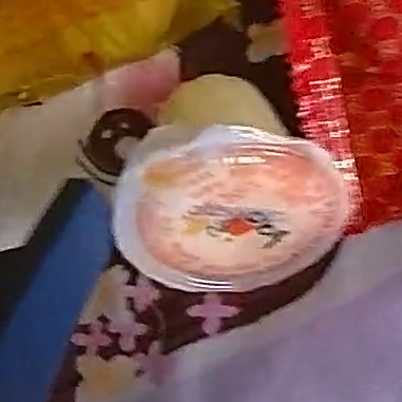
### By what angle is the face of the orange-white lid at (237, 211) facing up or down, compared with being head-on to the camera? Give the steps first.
Normal (right, down, forward): x=0.05, y=0.70, z=-0.72
Result: Down by 45 degrees

